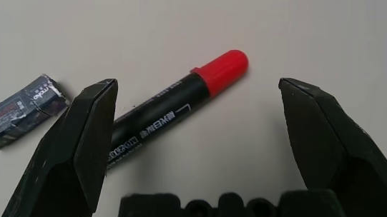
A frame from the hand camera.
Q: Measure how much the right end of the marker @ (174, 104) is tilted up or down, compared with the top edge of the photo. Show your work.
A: Ends: right (247, 56); left (98, 154)
Result: 33 degrees up
